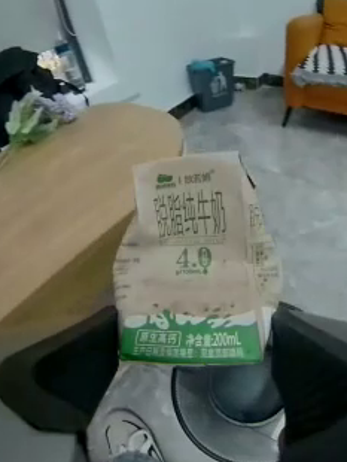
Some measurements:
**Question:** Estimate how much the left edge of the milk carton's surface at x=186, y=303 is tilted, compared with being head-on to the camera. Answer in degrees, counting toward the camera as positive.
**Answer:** -5

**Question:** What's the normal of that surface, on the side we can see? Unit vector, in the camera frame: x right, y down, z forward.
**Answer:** (-0.14, -0.33, -0.93)

